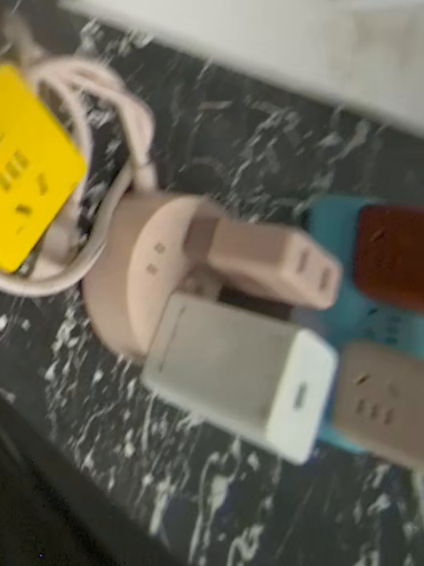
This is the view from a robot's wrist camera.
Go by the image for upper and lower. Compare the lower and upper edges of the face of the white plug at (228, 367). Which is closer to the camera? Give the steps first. Normal (right, down, forward): x=-0.49, y=-0.34, z=-0.80
Result: lower
